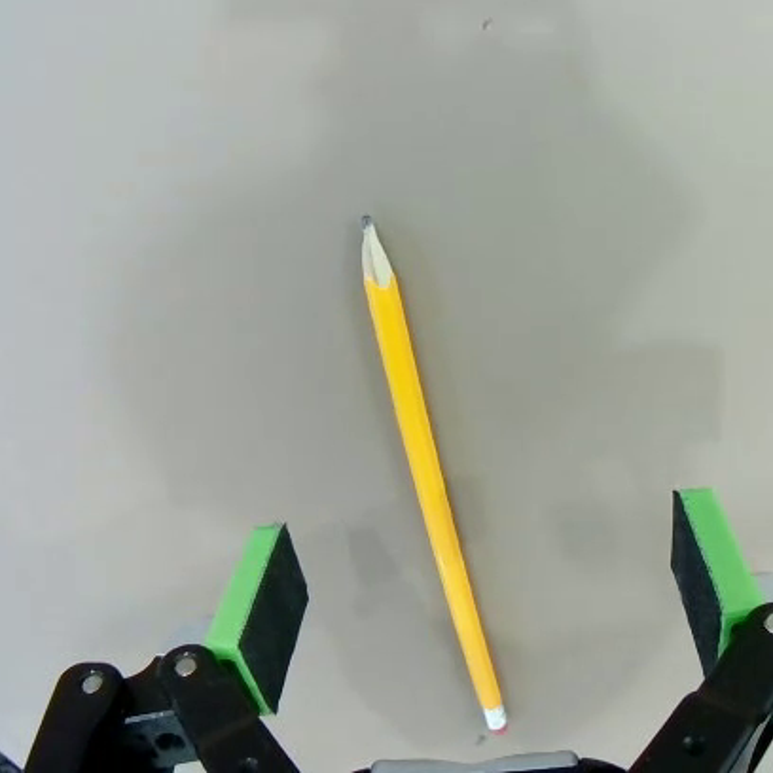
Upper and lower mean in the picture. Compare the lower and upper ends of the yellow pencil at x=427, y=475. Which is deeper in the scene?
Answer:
The lower end
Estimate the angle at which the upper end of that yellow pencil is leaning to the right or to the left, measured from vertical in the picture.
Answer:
To the left by 14°
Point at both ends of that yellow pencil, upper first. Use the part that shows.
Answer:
x=365, y=217 and x=497, y=731
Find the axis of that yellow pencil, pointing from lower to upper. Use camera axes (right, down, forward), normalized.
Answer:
[-0.23, -0.88, -0.41]
